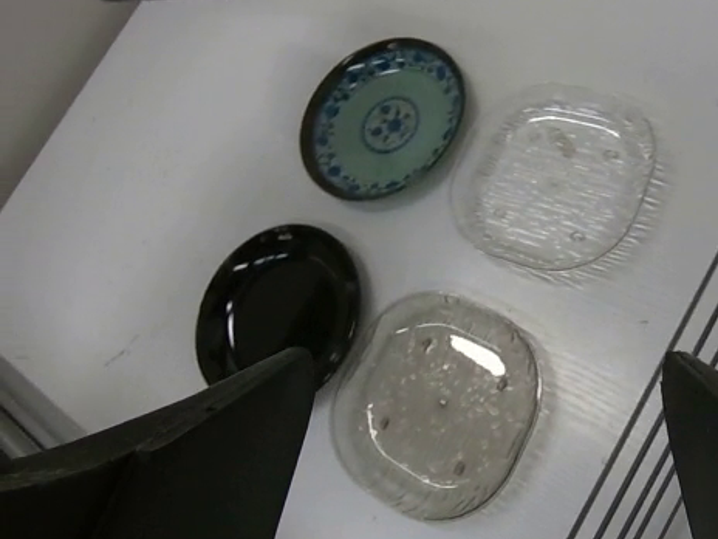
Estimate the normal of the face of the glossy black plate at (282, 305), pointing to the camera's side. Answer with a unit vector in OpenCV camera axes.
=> x=-0.53, y=-0.30, z=-0.79
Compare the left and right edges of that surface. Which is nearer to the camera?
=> Right
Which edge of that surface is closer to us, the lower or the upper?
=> Lower
